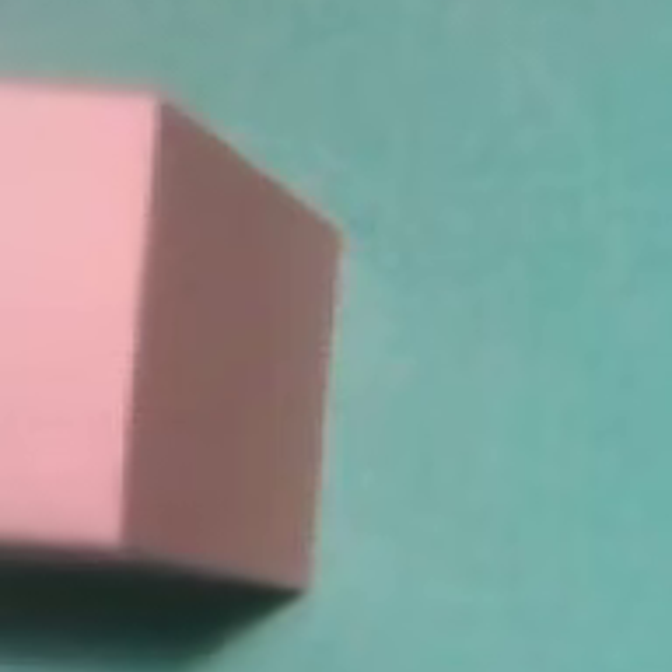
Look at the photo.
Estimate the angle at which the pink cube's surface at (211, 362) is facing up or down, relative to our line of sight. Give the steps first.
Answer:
Normal (right, down, forward): x=0.93, y=0.04, z=-0.38
Result: Down by 5°
